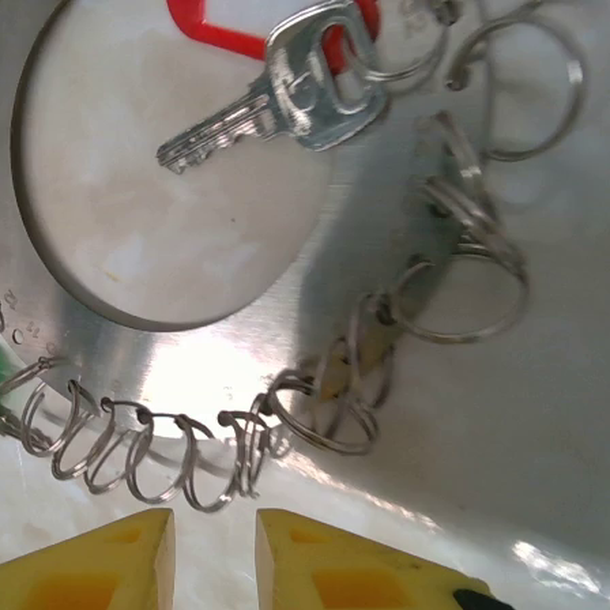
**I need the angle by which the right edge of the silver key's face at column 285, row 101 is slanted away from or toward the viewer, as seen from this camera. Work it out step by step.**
Normal (right, down, forward): x=-0.29, y=0.13, z=-0.95
Result: 19 degrees toward the viewer

